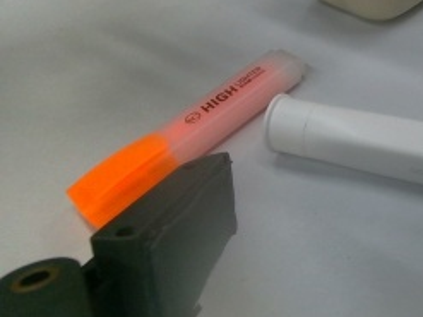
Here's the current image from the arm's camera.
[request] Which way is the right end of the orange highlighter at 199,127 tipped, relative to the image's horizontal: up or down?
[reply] up
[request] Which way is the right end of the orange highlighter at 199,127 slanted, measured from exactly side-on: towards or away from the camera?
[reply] away
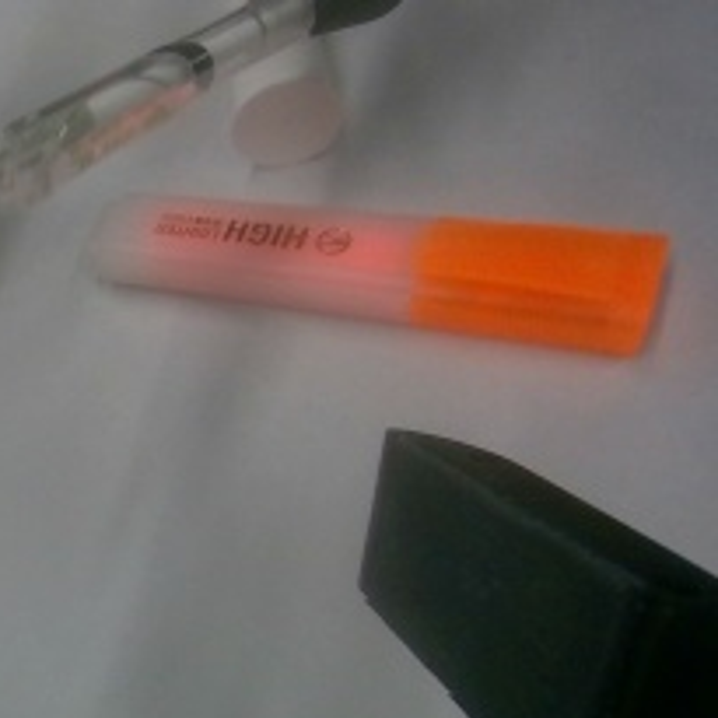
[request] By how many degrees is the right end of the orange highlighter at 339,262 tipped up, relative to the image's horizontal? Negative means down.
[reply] -6
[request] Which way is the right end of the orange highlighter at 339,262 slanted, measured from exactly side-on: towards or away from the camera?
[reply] towards
